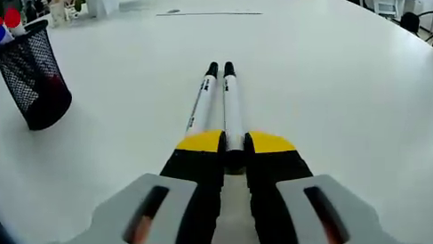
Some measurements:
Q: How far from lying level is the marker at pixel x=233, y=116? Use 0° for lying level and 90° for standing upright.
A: 3 degrees
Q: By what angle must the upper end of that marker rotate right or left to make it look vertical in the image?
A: Turn it 4 degrees right
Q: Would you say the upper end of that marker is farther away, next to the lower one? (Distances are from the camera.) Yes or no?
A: Yes
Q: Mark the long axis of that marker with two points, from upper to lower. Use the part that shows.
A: x=229, y=61 and x=236, y=170
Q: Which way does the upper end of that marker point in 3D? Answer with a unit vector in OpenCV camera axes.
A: [0.03, -0.70, 0.72]
